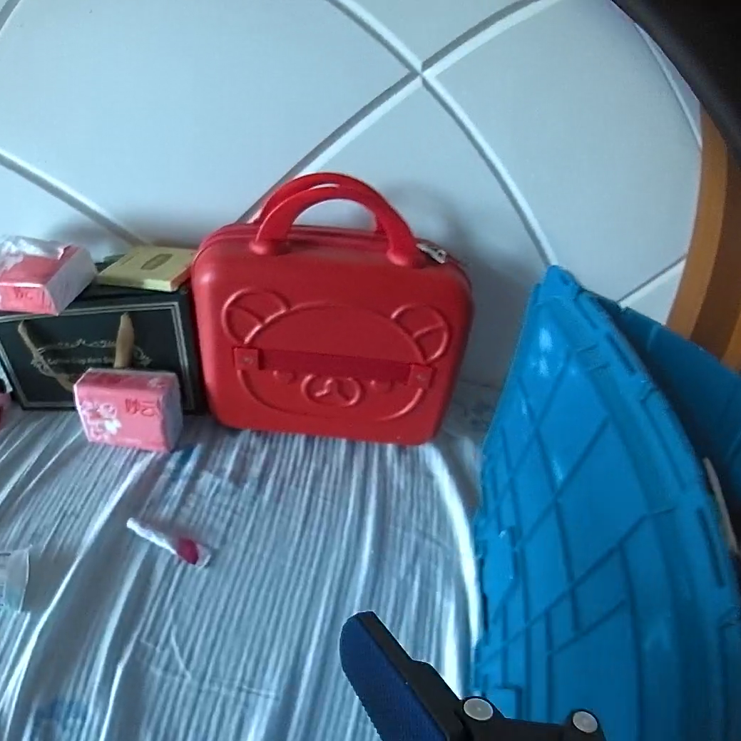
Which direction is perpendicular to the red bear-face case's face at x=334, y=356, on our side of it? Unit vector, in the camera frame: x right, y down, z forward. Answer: x=0.09, y=0.57, z=-0.82
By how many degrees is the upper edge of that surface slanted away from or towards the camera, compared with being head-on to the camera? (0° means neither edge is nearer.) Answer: 33 deg towards
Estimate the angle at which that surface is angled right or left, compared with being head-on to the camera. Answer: 2 deg right
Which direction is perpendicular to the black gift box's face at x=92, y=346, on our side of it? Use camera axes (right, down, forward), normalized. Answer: x=0.11, y=0.60, z=-0.79
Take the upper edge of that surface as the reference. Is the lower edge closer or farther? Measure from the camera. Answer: farther
